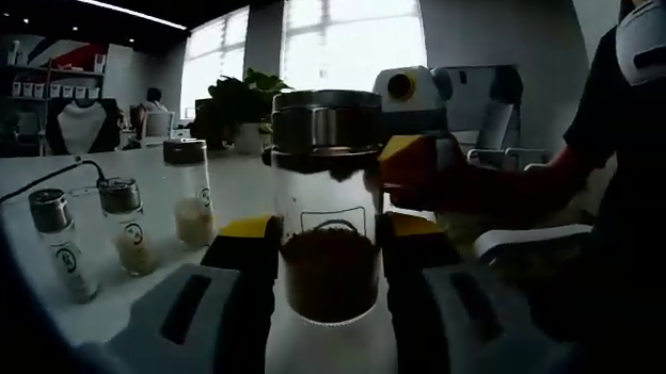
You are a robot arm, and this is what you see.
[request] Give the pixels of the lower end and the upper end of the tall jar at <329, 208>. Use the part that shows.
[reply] <336, 323> and <324, 90>
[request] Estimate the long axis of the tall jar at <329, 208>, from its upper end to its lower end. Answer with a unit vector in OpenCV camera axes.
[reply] x=0.04, y=0.96, z=0.27
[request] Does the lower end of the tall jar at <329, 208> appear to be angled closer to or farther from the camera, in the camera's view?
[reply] Farther.
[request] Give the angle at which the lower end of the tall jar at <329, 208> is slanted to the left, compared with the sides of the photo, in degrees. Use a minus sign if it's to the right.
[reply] -3
